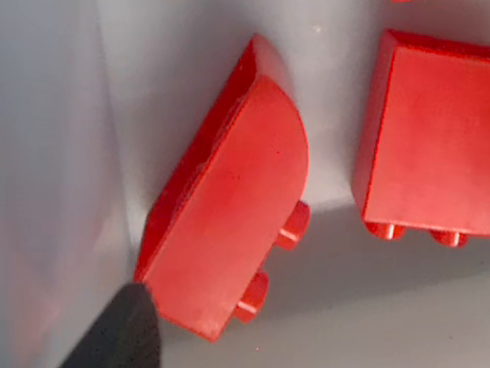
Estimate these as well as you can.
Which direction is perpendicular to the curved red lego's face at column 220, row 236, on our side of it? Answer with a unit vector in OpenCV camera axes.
[0.09, 0.40, -0.91]
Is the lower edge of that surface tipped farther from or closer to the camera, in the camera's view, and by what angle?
27° farther
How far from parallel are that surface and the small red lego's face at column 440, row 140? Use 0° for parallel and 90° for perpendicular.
5°
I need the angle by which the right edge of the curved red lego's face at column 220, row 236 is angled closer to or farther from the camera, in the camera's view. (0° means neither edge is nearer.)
4° farther
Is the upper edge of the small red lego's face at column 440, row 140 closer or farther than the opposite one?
closer
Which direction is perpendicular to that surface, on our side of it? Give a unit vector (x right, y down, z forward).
[-0.01, 0.41, -0.91]
